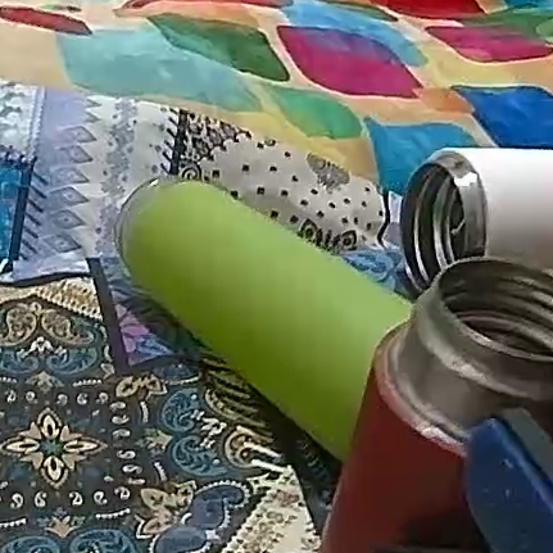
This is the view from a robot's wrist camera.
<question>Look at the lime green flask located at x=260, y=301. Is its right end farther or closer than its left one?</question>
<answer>closer</answer>
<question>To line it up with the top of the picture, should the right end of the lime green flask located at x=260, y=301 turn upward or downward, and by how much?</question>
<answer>turn it up by 39°</answer>
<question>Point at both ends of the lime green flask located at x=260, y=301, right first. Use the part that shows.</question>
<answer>x=388, y=404 and x=132, y=196</answer>
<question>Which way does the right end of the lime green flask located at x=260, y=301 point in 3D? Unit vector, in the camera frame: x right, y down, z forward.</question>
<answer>(0.62, 0.47, -0.63)</answer>
